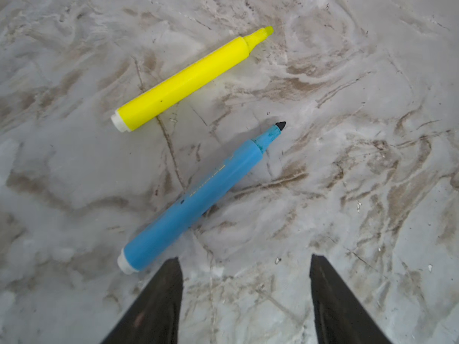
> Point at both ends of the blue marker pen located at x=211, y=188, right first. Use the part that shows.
x=285, y=122 and x=121, y=270
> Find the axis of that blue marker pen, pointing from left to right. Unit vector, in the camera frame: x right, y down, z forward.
[0.76, -0.64, 0.10]
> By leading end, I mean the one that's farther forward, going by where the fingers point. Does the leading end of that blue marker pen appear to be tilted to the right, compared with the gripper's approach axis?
Yes.
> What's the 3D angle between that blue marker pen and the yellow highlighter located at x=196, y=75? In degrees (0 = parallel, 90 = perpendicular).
5 degrees.
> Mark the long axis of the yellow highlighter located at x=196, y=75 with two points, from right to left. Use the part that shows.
x=272, y=28 and x=115, y=126
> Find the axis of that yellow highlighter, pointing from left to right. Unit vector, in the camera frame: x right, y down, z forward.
[0.81, -0.57, 0.10]
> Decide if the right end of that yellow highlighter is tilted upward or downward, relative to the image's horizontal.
Up.
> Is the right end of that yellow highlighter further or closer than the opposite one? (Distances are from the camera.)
Further.
